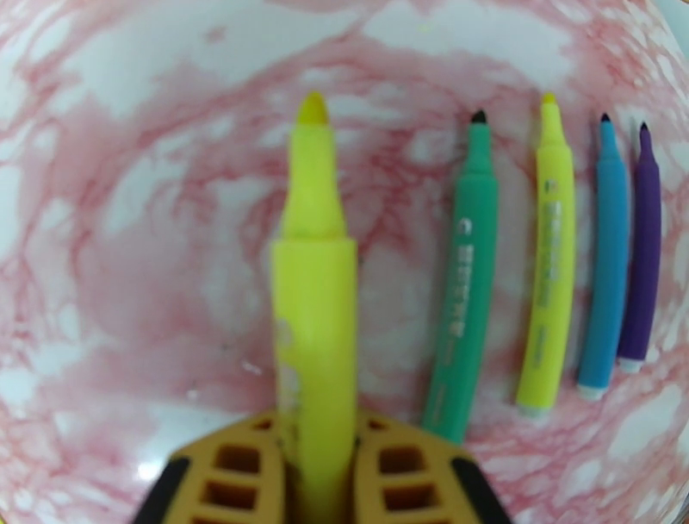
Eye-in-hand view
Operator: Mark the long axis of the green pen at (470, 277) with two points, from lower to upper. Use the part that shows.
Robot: (439, 440) and (478, 110)
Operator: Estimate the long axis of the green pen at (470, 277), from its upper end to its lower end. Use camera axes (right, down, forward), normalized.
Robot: [-0.14, 0.99, -0.07]
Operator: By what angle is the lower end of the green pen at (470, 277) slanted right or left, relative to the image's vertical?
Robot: left by 7 degrees
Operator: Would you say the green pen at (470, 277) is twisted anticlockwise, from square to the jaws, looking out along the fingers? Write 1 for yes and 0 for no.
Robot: 0
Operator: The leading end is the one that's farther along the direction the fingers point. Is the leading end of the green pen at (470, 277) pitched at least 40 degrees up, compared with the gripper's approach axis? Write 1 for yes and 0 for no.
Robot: 1
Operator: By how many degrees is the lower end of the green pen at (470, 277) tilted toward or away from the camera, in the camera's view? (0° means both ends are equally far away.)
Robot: toward by 5 degrees
